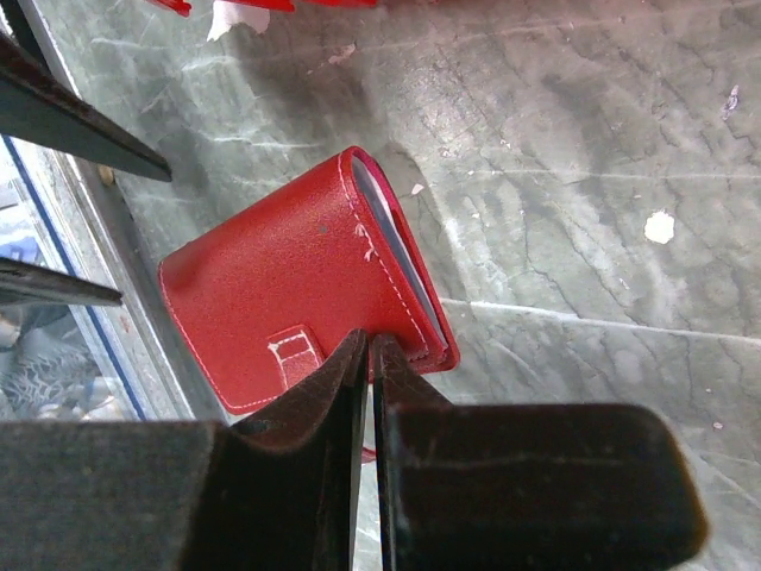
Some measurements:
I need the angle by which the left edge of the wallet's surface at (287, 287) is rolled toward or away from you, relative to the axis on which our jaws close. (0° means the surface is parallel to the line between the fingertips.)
away by 24°

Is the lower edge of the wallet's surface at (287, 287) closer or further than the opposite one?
further

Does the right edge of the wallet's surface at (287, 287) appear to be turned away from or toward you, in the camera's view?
toward

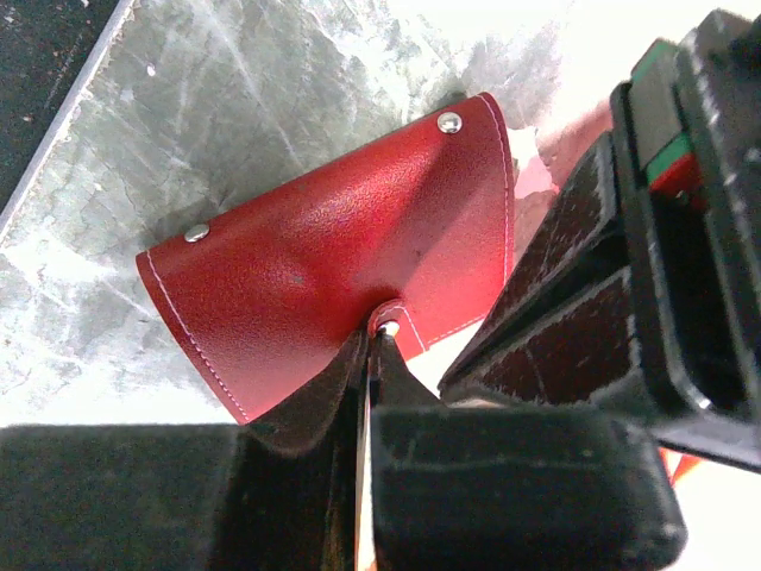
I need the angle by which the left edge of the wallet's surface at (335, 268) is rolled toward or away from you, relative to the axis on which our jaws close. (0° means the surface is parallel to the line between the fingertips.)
toward by 22°

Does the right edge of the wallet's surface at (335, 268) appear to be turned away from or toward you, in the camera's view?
away

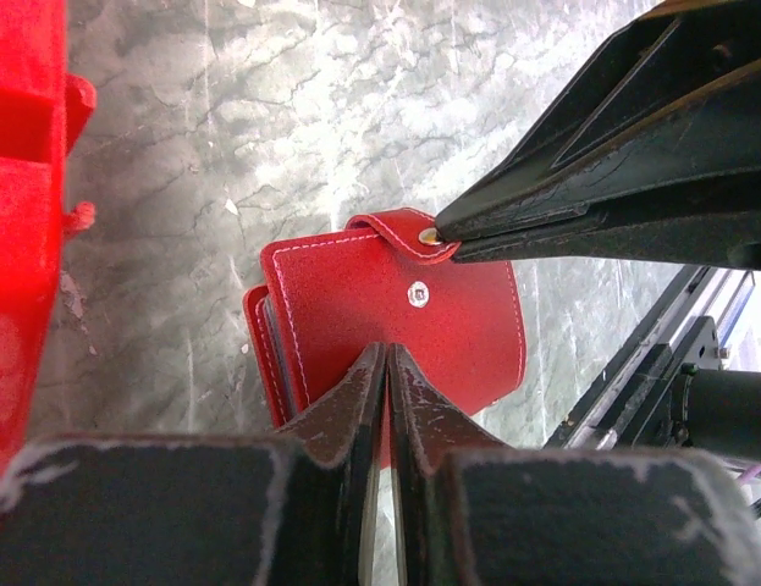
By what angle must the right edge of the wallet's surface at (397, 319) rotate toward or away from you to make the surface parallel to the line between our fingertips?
turn it toward me by 38°

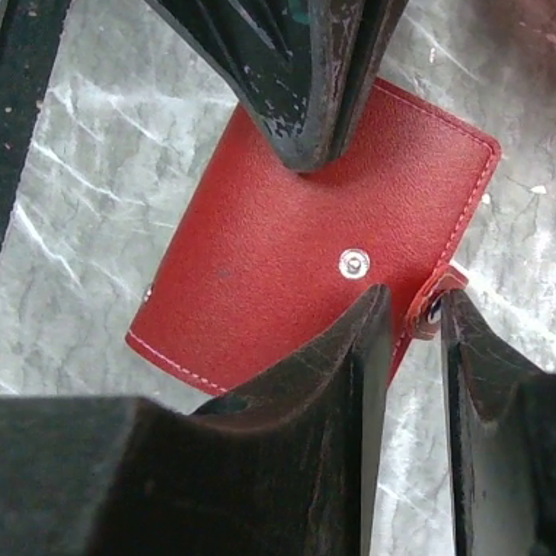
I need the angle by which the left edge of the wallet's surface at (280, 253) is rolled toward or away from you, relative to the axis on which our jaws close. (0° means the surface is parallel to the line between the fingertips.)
0°

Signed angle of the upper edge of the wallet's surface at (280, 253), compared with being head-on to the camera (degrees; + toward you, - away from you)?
0

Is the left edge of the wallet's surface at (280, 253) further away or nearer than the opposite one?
further away

